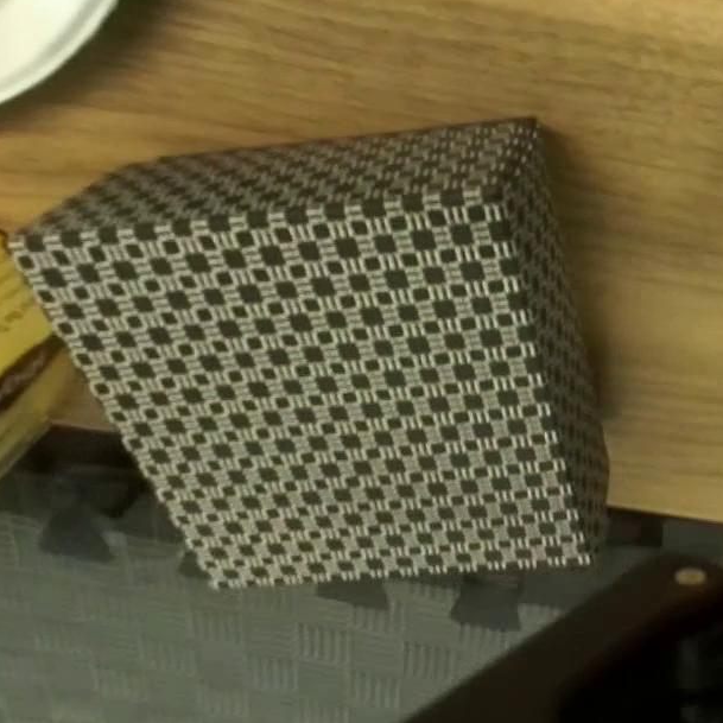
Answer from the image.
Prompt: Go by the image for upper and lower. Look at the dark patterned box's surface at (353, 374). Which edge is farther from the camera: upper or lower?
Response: The lower edge

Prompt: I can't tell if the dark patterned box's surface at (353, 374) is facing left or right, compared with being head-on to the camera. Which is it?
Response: Left

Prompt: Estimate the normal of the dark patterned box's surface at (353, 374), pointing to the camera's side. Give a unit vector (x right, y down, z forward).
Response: x=-0.31, y=0.53, z=-0.79

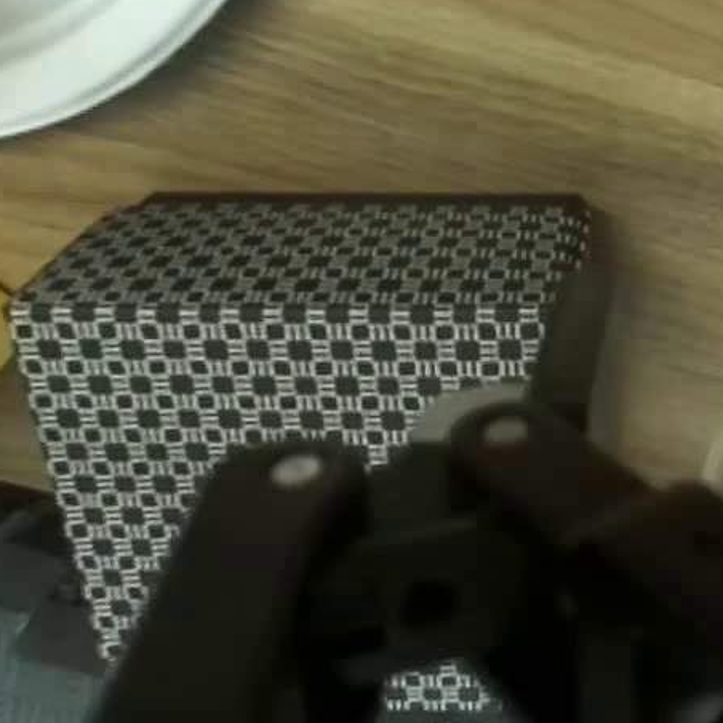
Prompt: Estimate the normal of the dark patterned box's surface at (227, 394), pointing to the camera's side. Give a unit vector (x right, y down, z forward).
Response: x=-0.27, y=0.53, z=-0.80

